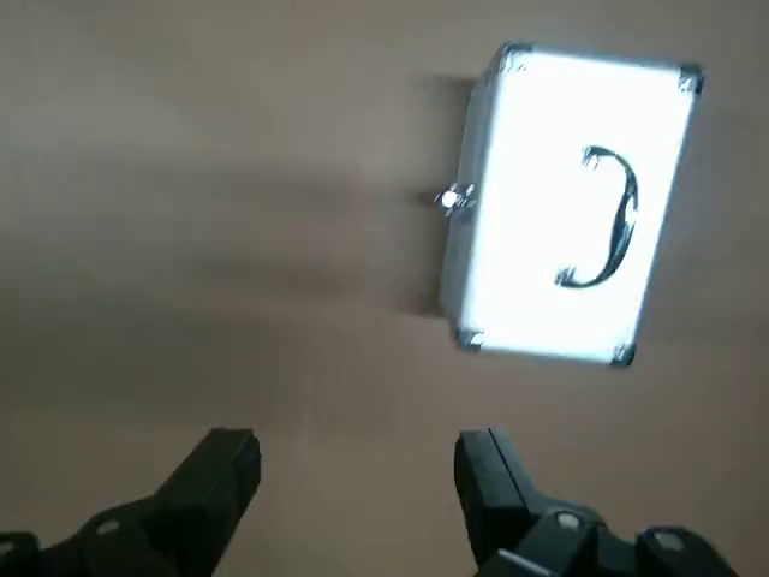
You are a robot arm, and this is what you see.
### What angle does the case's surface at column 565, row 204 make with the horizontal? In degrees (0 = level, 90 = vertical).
3 deg

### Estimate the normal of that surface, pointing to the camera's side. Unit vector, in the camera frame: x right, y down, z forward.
x=-0.07, y=0.21, z=-0.98

